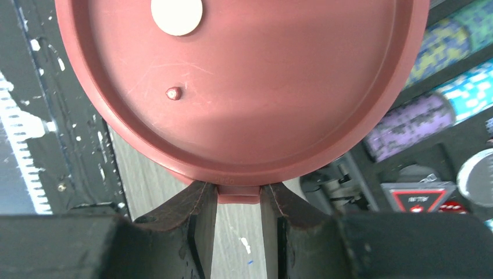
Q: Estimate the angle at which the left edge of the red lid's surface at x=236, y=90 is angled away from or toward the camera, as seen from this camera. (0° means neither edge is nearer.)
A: Away from the camera by 2 degrees
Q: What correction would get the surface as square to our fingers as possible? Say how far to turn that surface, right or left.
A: Turn it right by 1 degree
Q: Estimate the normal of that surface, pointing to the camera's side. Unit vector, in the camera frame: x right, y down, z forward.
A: x=0.01, y=0.15, z=-0.99
